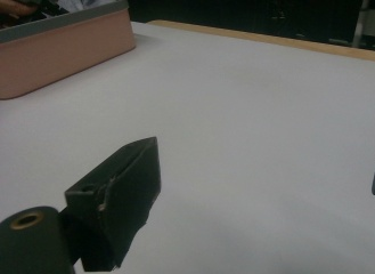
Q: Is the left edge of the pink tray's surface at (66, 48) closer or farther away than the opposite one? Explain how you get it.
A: Normal (right, down, forward): (0.74, 0.38, -0.56)
Result: closer
